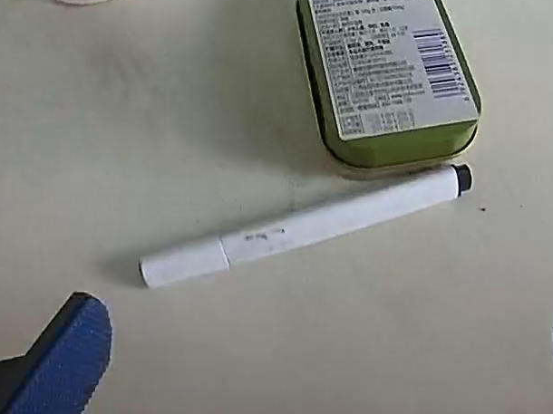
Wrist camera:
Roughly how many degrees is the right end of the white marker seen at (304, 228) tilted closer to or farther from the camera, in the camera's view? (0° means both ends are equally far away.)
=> 4° farther
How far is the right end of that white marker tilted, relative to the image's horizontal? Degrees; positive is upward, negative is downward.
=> 17
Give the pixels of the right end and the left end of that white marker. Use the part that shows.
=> (471, 175) and (136, 276)
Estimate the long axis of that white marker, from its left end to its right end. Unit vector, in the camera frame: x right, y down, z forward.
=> (0.96, -0.29, 0.03)
